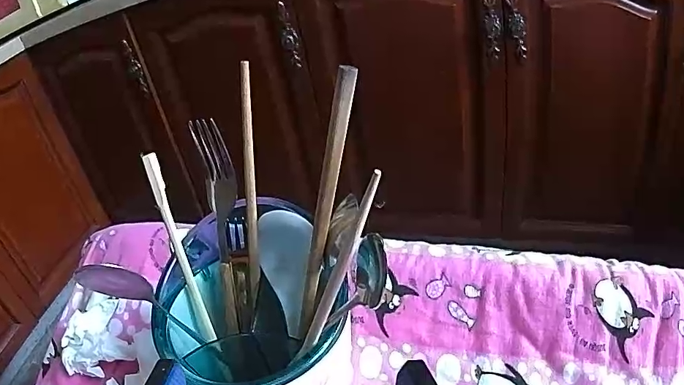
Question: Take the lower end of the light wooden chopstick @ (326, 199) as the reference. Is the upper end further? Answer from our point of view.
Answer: no

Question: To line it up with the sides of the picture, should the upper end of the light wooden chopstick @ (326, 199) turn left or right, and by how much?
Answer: turn it 10 degrees left

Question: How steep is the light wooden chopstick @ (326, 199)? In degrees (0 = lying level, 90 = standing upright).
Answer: 70 degrees

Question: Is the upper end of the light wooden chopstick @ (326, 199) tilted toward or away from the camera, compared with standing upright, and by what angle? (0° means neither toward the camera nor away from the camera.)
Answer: 5 degrees away

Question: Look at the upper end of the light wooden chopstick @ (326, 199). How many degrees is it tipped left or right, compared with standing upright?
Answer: 20 degrees right

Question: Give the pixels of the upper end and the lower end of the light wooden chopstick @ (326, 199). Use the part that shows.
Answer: (348, 66) and (302, 333)

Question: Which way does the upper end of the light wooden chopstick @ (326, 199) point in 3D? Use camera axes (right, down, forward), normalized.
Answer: x=0.17, y=-0.89, z=-0.43

